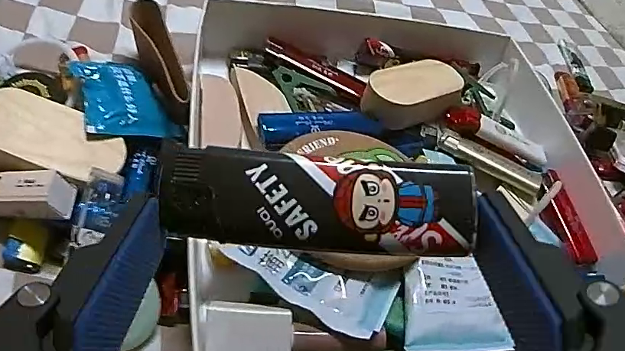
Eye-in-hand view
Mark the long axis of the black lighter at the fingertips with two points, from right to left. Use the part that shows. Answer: (x=478, y=216) and (x=155, y=184)
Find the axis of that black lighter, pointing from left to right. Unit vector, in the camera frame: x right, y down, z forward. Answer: x=0.99, y=0.10, z=-0.01
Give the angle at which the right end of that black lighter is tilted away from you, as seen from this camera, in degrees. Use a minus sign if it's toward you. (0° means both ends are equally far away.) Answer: 1
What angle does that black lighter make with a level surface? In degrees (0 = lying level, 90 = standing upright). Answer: 10°
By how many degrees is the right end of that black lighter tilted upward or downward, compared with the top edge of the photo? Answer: 6° down
